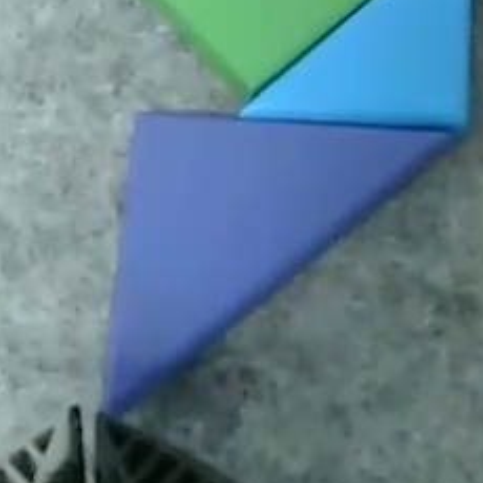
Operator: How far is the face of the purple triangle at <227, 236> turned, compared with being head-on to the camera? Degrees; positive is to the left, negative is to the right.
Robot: 2
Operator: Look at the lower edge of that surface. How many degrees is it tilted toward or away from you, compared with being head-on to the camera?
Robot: Toward by 14°.
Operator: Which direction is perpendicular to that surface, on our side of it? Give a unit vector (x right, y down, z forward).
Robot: x=-0.03, y=-0.24, z=-0.97
